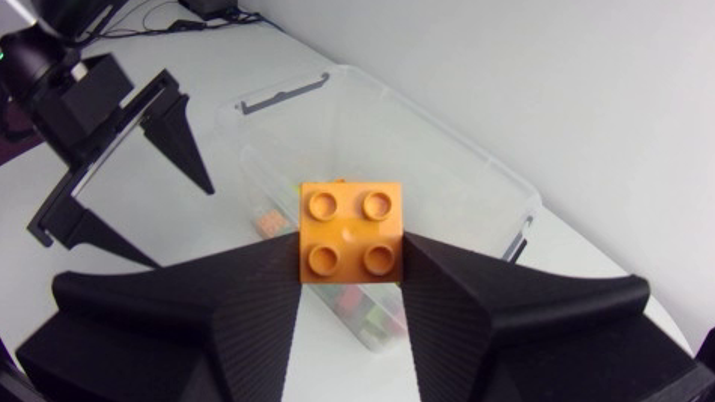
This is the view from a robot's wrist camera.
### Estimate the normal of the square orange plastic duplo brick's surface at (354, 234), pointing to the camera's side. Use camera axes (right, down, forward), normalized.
(0.06, -0.03, -1.00)

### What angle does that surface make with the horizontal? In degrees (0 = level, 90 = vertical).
38°

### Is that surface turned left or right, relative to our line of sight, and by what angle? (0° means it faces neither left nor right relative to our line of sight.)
Right by 3°

